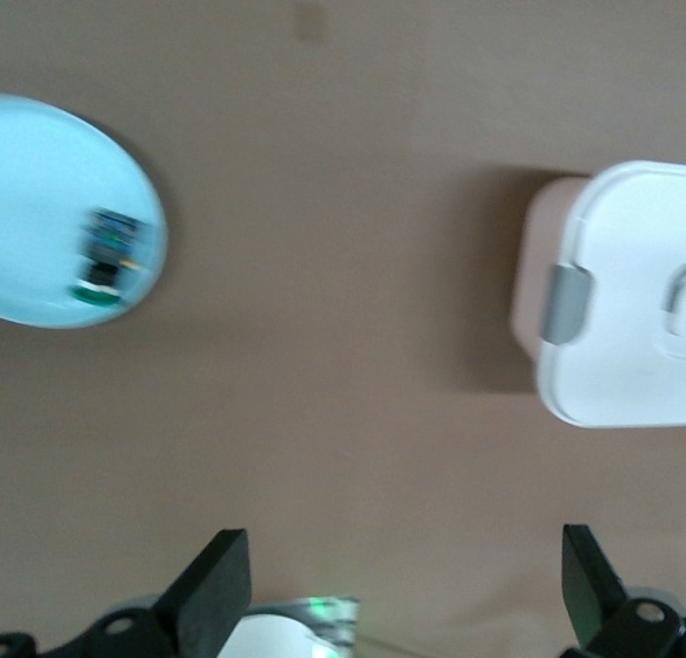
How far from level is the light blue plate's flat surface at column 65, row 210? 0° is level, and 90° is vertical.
0 degrees

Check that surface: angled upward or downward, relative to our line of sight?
Down

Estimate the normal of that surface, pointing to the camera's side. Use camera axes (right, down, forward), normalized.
[0.09, 0.35, -0.93]

